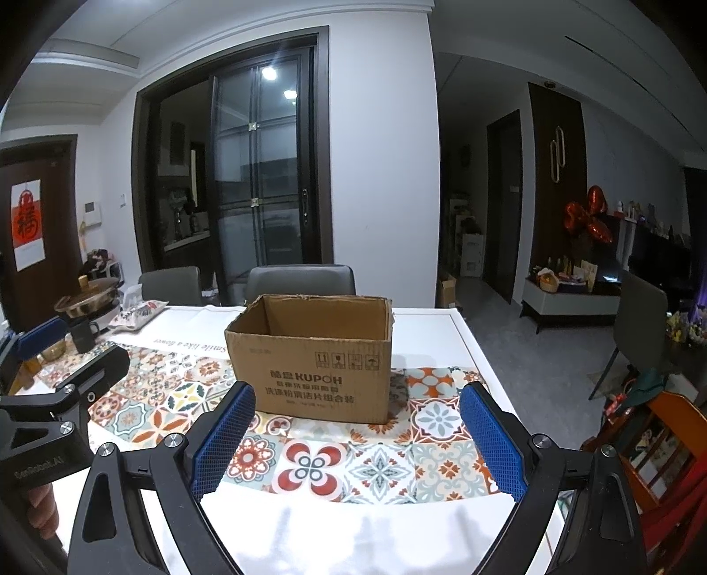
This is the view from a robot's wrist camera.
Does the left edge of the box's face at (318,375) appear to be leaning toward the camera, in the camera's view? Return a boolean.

false

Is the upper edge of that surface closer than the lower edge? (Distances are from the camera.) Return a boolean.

true

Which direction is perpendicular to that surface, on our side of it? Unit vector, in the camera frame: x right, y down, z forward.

x=-0.12, y=0.35, z=-0.93

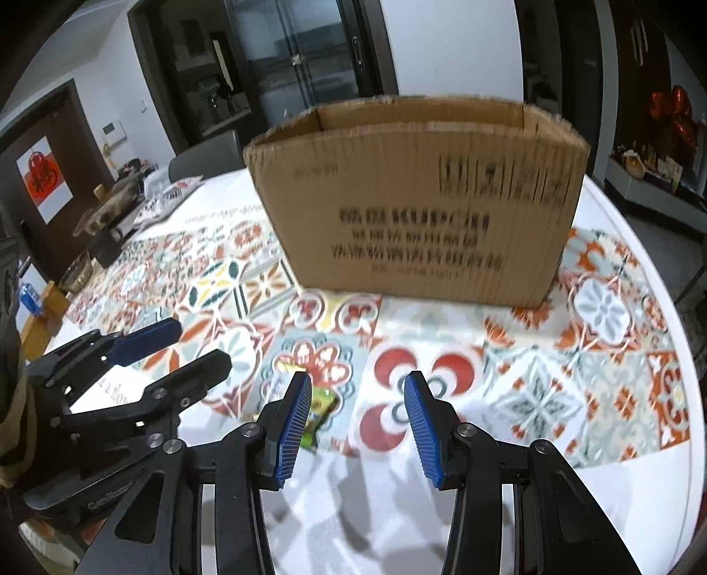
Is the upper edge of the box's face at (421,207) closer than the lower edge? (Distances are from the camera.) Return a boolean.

true

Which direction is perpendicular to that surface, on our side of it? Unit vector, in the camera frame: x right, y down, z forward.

x=-0.28, y=0.75, z=-0.60

